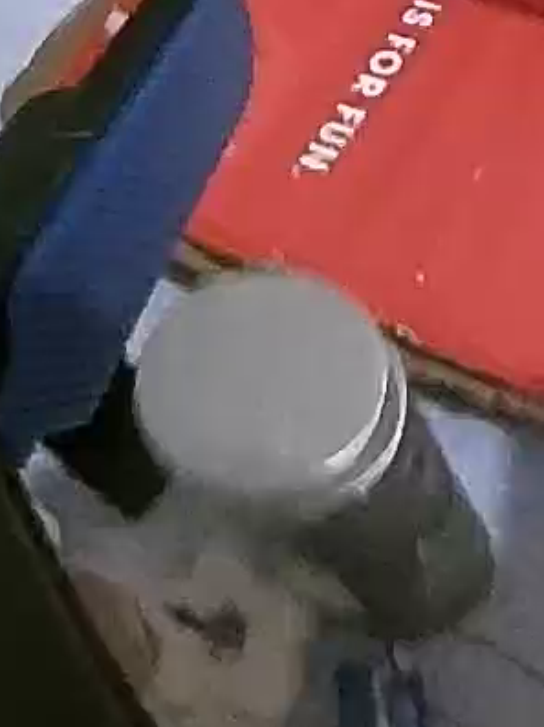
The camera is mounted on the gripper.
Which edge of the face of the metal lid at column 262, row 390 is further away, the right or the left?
Left

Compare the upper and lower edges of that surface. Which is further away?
Upper

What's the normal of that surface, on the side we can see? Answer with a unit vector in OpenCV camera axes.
x=-0.29, y=-0.45, z=-0.85

